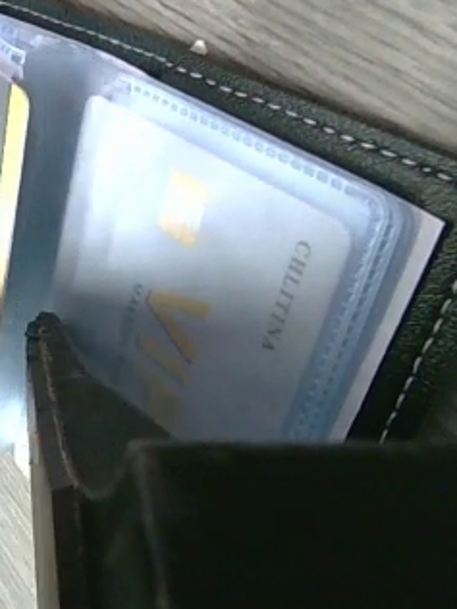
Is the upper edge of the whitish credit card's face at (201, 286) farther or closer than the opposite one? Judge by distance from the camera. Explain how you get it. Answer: Normal (right, down, forward): [-0.63, 0.20, -0.75]
Result: Closer.
